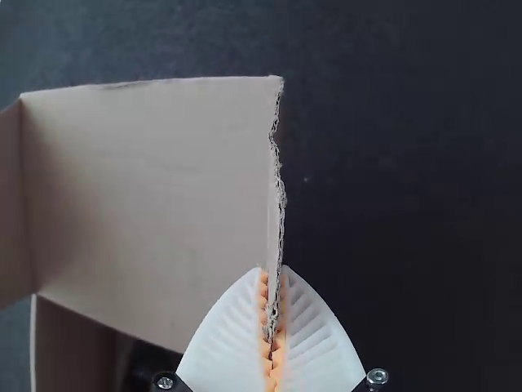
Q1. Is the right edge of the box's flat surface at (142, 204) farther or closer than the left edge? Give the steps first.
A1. Normal (right, down, forward): [-0.39, 0.16, -0.91]
Result: Closer.

